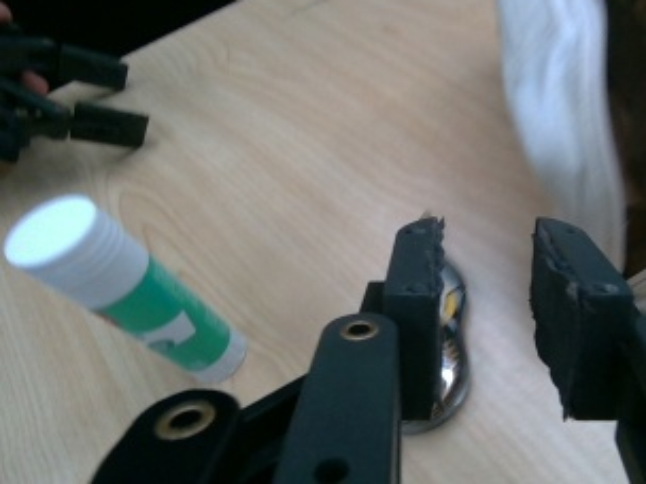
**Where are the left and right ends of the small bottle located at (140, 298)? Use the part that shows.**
(23, 217) and (237, 367)

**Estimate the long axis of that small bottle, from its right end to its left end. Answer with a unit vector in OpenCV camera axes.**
[-0.32, -0.56, -0.77]

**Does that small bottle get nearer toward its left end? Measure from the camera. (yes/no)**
Yes.

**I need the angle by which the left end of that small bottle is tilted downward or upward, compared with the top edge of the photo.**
Up by 35°.

